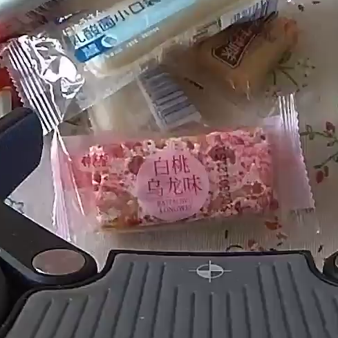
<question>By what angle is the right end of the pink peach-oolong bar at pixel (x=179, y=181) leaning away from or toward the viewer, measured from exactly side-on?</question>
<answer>toward by 2 deg</answer>
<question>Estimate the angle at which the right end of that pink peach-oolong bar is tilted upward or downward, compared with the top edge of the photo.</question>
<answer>up by 7 deg</answer>
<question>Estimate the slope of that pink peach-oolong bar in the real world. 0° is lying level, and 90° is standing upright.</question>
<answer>1 deg</answer>
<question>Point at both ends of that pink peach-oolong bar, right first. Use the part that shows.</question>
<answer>(x=273, y=167) and (x=84, y=191)</answer>
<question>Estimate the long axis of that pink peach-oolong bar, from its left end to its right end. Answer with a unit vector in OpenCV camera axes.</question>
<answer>(0.99, -0.13, -0.05)</answer>
